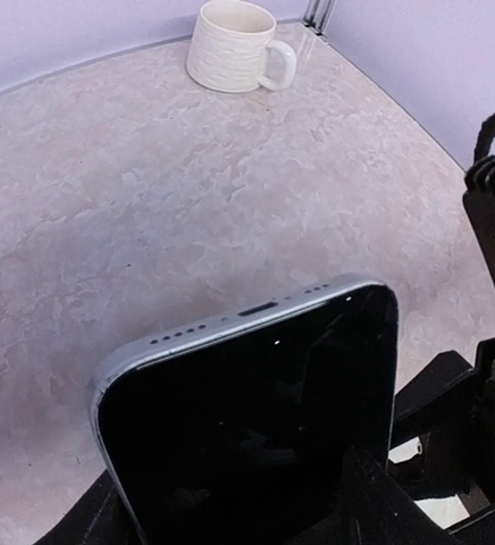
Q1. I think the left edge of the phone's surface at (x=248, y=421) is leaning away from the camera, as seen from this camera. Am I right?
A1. no

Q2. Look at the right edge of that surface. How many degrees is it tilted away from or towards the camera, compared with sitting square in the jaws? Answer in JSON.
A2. {"direction": "away", "degrees": 19}

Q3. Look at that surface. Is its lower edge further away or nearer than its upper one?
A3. further away

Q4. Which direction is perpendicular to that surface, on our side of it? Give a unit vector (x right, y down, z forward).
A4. (0.34, 0.20, -0.92)

